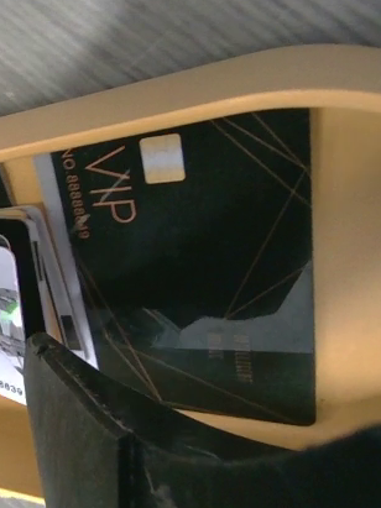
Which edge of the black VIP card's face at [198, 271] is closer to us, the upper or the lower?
upper
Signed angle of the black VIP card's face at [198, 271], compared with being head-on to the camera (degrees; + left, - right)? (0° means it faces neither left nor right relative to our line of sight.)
8
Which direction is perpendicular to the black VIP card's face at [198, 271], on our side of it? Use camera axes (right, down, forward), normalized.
x=-0.13, y=0.47, z=-0.87
